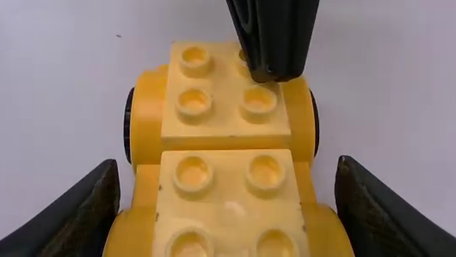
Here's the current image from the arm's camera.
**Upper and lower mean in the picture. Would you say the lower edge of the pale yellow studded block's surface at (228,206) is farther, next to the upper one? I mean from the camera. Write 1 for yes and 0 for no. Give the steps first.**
Normal (right, down, forward): [0.01, -0.55, -0.83]
Result: 0

